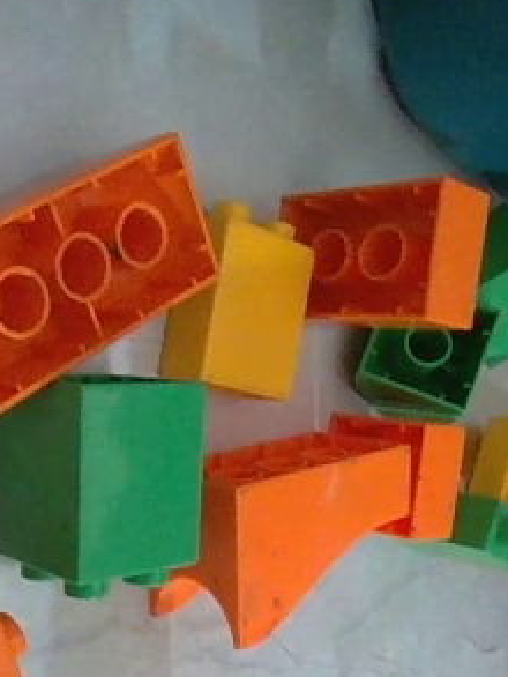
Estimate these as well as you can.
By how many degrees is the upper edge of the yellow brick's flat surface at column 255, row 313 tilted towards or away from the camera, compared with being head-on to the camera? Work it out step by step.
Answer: Normal (right, down, forward): x=0.72, y=0.04, z=-0.70
Result: 1° towards
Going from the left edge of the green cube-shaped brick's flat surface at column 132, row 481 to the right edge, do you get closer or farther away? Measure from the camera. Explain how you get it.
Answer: Normal (right, down, forward): x=0.71, y=0.03, z=-0.70
Result: farther away
